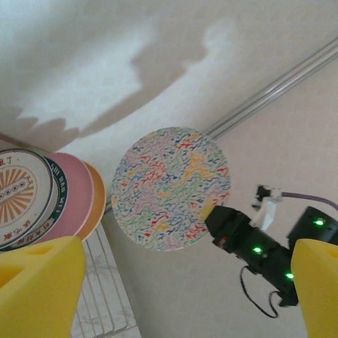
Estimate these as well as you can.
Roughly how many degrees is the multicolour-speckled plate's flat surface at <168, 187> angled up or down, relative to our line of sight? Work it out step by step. Normal (right, down, forward): x=-0.38, y=-0.32, z=-0.87
Result: up by 16°
